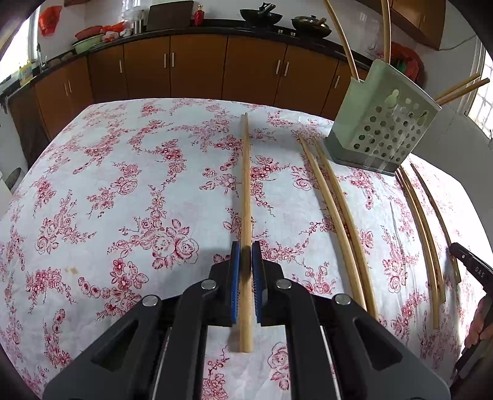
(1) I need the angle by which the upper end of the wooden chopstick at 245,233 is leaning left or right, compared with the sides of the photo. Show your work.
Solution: Ends: upper 246,113; lower 245,352
Result: 0 degrees
